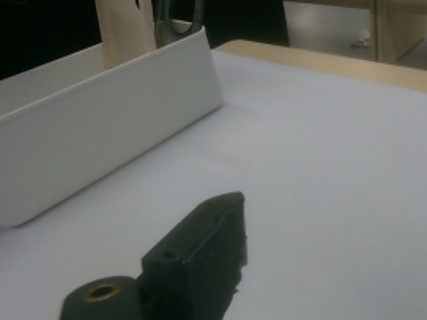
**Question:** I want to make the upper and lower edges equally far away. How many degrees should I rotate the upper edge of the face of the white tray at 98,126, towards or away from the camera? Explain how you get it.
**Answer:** Normal (right, down, forward): [0.57, 0.33, -0.75]
Result: turn it 17 degrees away from the camera

